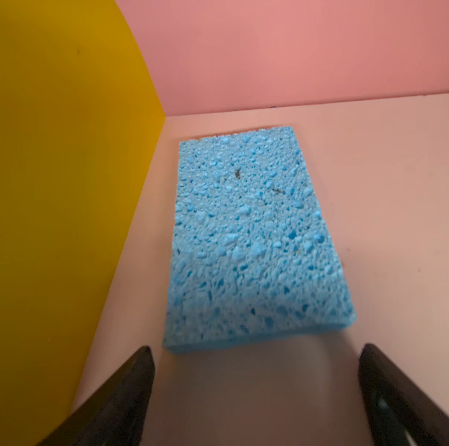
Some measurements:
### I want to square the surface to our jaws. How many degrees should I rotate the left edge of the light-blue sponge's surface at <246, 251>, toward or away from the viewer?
turn it 6 degrees toward the viewer

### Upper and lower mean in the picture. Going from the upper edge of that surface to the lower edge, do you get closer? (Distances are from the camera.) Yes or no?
yes

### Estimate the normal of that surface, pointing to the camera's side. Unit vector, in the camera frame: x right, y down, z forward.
x=-0.18, y=-0.58, z=-0.79

